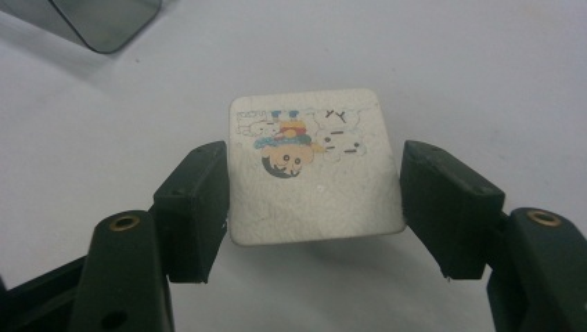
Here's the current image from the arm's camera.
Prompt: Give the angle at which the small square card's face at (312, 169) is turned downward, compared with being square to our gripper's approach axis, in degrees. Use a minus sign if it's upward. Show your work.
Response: Normal (right, down, forward): x=-0.04, y=-0.29, z=-0.96
Fingers: x=-0.01, y=-0.31, z=0.95
Result: -35

